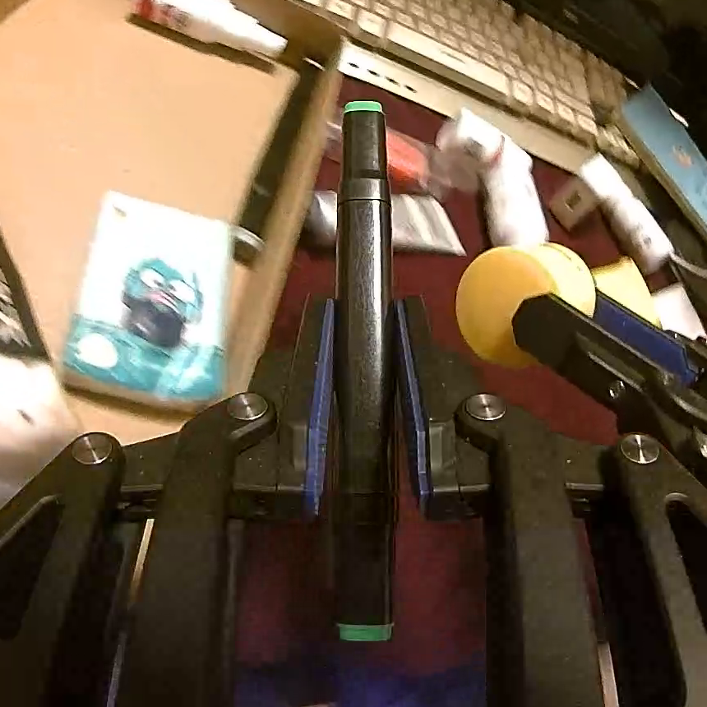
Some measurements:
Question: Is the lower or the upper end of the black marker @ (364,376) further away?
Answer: The upper end

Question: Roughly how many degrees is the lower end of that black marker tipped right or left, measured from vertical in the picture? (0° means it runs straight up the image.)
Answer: 0°

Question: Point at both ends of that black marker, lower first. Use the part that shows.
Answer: (364,644) and (363,101)

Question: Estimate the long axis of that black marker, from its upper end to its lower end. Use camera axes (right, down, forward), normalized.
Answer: [-0.01, 0.98, -0.20]

